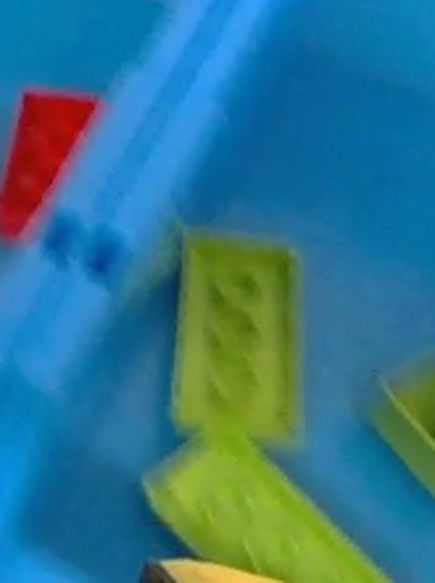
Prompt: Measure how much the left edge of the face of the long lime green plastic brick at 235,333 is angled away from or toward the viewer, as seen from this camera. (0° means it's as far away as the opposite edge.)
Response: toward the viewer by 12 degrees

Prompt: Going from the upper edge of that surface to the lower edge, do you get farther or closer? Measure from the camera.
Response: closer

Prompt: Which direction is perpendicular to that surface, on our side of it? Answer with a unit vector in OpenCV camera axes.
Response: (0.18, -0.49, -0.85)

